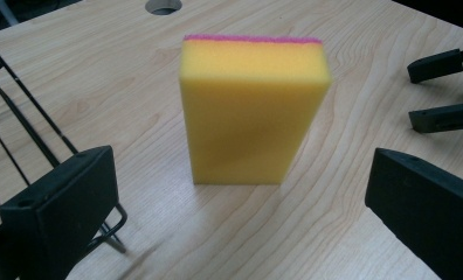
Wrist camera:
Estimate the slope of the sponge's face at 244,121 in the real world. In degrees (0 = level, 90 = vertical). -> 88°.
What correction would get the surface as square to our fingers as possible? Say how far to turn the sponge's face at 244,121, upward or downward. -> Turn it up by 37°.
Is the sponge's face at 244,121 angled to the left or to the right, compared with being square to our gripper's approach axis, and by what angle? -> 0°.
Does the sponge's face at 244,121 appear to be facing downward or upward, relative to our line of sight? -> Down.
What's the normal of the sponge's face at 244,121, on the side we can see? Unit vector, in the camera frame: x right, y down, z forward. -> [0.04, 0.82, -0.58]
